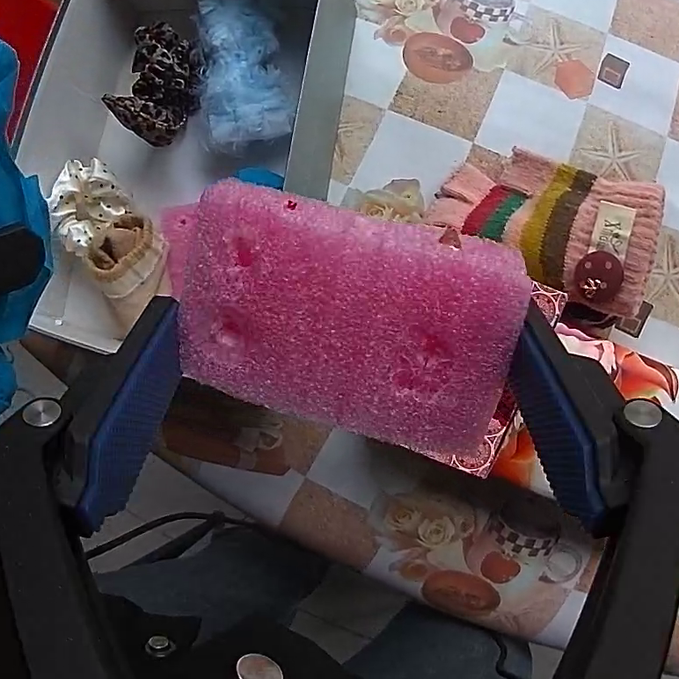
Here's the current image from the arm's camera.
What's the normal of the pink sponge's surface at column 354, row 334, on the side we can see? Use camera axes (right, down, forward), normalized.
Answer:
(-0.15, 0.34, -0.93)
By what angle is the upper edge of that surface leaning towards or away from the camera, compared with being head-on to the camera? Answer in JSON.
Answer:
{"direction": "towards", "degrees": 20}
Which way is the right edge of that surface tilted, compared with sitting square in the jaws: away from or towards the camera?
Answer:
Towards.
